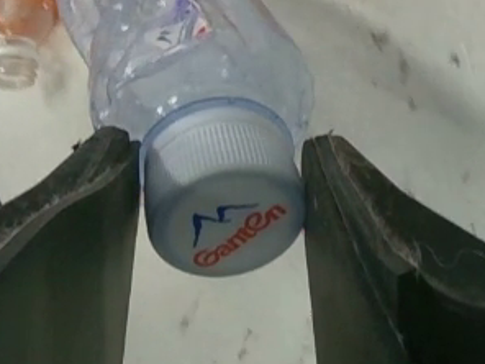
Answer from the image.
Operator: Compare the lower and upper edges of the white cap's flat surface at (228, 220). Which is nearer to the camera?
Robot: upper
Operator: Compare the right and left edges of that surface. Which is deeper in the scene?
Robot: right
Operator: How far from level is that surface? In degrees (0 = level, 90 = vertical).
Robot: 63 degrees
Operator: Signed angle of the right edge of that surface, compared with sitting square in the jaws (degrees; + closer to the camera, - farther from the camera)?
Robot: -7
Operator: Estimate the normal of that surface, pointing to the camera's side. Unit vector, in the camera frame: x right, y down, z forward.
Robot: [0.13, 0.62, -0.77]
